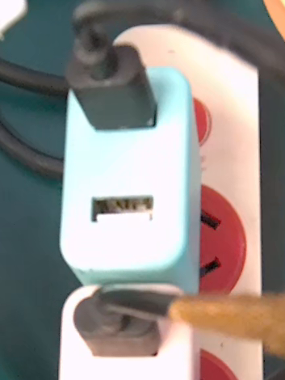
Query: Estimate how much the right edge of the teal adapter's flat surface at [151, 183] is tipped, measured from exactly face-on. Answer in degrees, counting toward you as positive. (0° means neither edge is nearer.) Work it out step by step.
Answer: Normal (right, down, forward): [-0.07, -0.42, -0.91]
Result: 3
